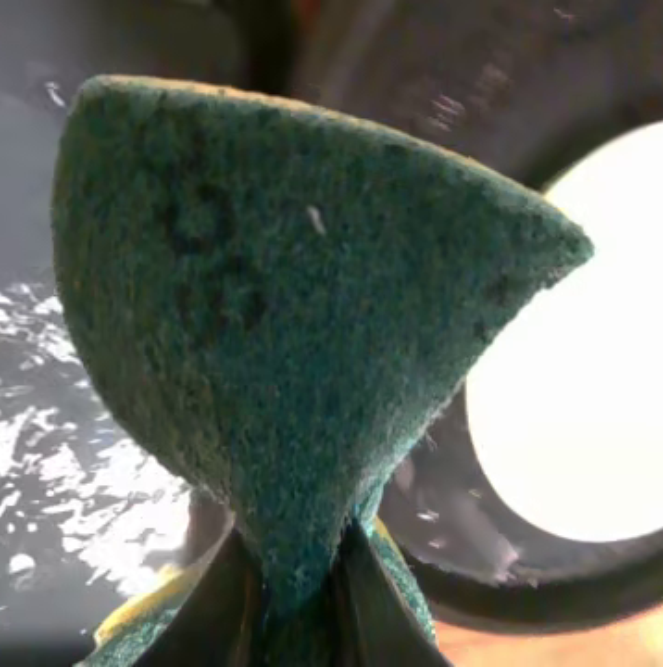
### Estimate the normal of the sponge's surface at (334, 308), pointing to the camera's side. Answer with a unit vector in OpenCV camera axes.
x=0.17, y=0.09, z=-0.98

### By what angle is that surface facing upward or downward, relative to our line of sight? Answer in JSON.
{"direction": "down", "degrees": 3}

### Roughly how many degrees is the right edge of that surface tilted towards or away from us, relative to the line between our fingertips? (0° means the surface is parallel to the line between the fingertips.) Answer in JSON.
{"direction": "away", "degrees": 7}

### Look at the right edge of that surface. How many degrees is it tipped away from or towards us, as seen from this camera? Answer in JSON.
{"direction": "away", "degrees": 10}

